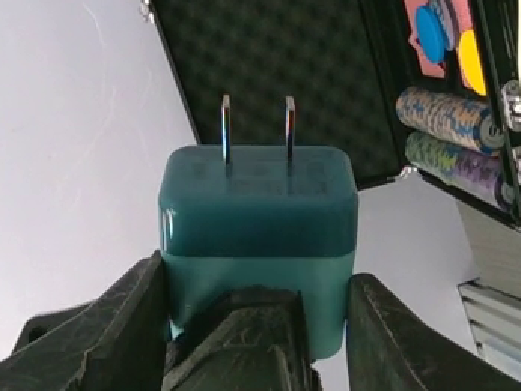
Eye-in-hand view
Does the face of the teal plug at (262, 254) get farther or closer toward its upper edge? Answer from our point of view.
closer
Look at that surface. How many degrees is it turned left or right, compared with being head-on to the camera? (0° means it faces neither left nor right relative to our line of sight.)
0 degrees
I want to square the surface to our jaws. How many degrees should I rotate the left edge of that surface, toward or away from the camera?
turn it 1 degree away from the camera
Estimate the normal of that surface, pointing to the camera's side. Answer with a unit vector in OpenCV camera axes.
[-0.01, 0.39, -0.92]
